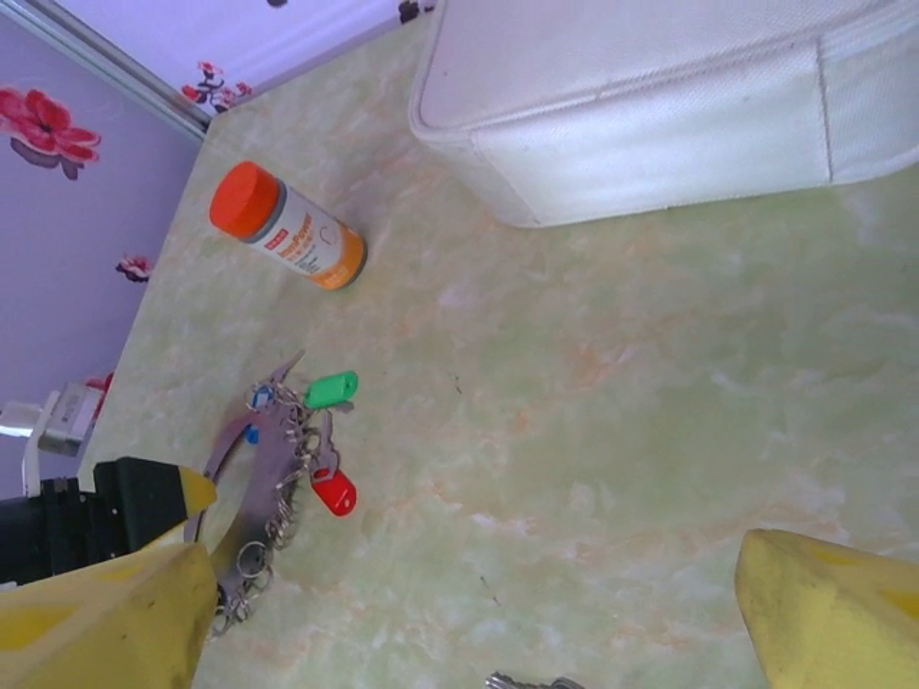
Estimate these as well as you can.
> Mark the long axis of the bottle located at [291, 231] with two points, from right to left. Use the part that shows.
[359, 271] and [217, 188]
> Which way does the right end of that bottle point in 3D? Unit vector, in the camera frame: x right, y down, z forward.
(0.60, 0.34, 0.73)
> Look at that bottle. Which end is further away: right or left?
The right end.
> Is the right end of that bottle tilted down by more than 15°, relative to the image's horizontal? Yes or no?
Yes.
